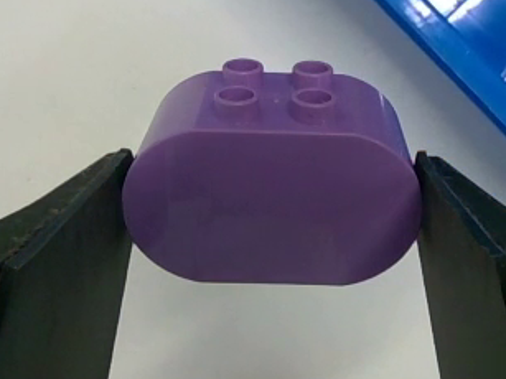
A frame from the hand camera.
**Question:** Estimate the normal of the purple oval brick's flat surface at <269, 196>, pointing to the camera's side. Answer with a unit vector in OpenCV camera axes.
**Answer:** [-0.06, 0.50, -0.86]

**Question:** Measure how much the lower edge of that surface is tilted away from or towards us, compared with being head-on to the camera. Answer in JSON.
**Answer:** {"direction": "away", "degrees": 31}

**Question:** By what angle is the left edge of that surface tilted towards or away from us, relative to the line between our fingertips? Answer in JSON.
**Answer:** {"direction": "none", "degrees": 0}

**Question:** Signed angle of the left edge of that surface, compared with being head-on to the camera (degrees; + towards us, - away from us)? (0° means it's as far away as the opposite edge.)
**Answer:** -2

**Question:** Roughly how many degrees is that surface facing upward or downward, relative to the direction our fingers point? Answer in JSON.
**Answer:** {"direction": "up", "degrees": 28}

